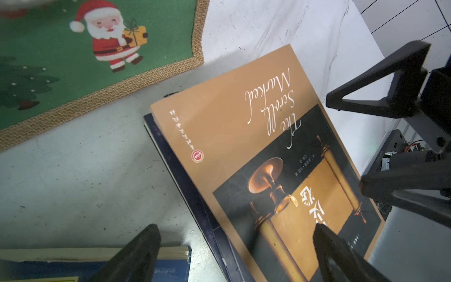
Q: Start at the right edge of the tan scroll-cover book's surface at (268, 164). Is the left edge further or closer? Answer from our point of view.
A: Closer
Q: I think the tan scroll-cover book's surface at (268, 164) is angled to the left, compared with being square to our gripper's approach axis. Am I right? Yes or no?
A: No
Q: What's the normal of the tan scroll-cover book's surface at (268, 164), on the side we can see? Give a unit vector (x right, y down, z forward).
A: (0.36, -0.16, -0.92)
